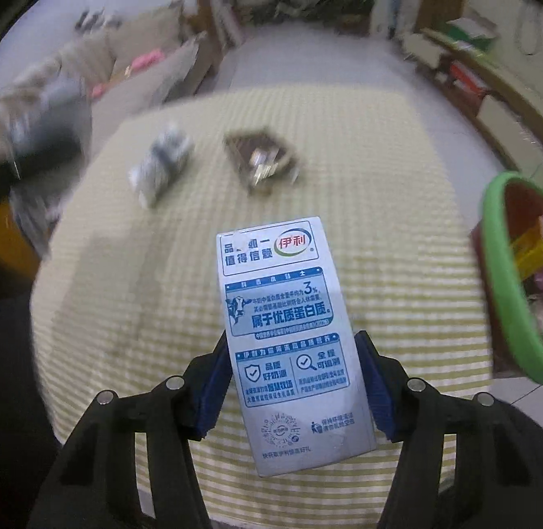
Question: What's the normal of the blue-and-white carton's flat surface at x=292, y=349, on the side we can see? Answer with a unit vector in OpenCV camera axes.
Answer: (-0.03, -0.40, -0.92)

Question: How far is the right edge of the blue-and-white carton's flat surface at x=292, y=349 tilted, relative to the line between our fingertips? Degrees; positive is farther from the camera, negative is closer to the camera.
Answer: 3

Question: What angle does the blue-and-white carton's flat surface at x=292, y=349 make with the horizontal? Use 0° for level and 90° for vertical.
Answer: 7°

